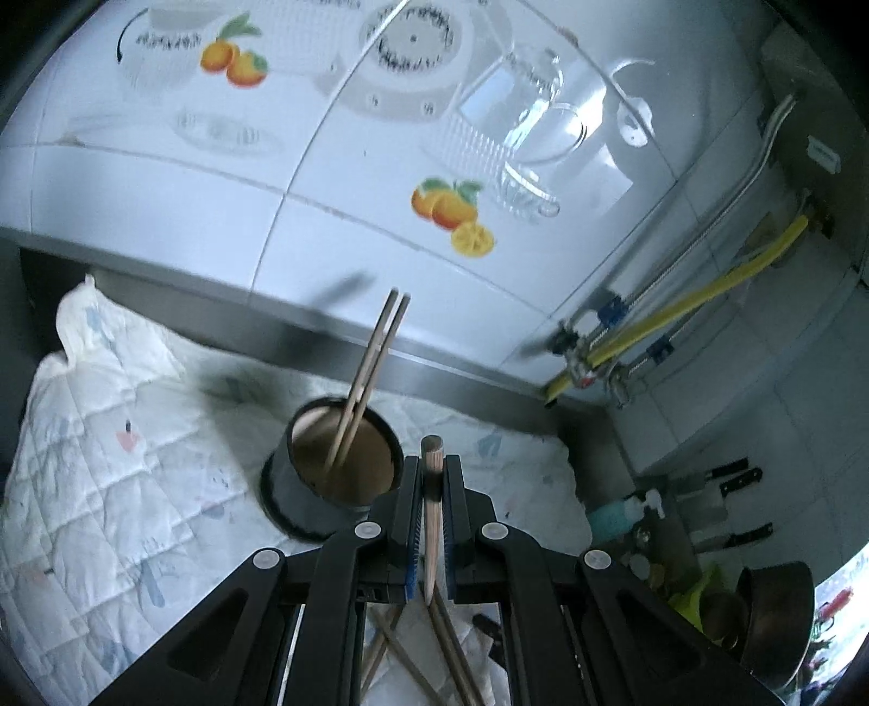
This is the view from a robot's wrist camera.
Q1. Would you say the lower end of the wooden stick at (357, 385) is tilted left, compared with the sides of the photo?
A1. yes

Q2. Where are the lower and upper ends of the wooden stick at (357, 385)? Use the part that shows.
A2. (323, 483) and (396, 289)

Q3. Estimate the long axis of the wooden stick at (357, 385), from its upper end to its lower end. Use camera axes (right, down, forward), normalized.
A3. [-0.36, 0.93, -0.11]

